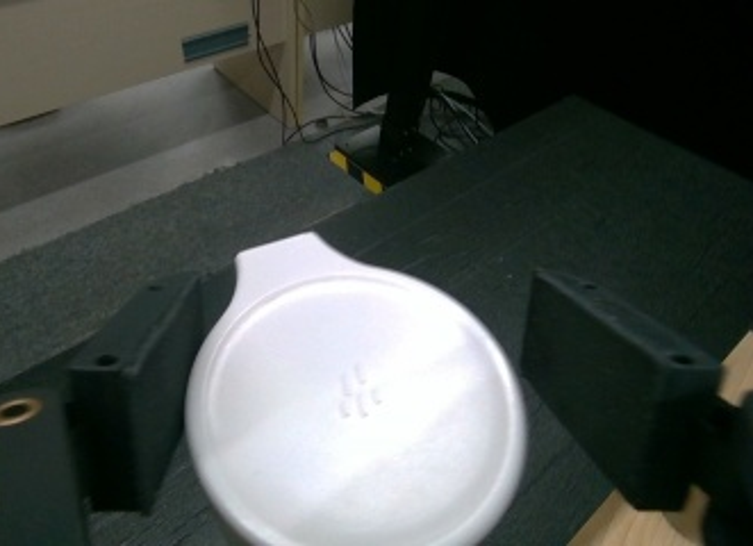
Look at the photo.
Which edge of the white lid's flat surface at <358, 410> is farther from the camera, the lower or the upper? Upper.
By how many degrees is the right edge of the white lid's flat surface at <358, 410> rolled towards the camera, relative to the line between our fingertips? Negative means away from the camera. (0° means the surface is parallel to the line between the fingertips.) 1
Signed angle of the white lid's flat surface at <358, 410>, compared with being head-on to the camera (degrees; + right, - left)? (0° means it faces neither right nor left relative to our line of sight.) 4
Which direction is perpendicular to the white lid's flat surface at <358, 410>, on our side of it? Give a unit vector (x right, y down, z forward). x=0.08, y=-0.55, z=-0.83
